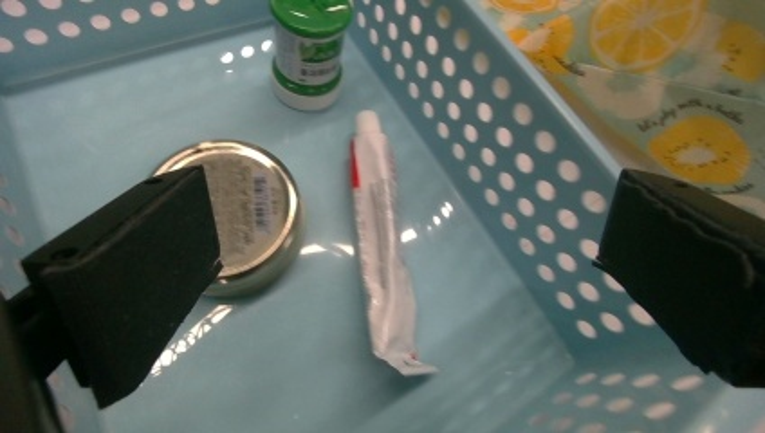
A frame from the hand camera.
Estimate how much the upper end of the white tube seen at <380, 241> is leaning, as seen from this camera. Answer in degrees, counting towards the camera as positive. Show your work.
Ends: upper <363, 110>; lower <398, 377>
Axis, lower to upper (right, down, forward): x=-0.12, y=-0.90, z=0.42
Result: -24
